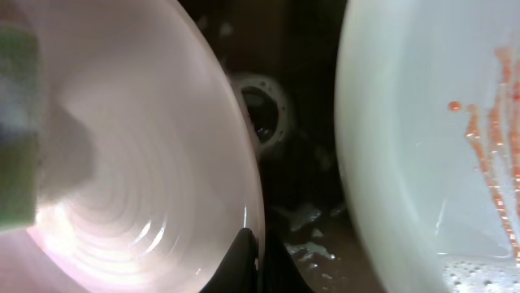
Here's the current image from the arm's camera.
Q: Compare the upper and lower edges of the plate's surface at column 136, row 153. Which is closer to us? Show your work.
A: Normal (right, down, forward): x=-0.25, y=0.20, z=-0.95
Result: upper
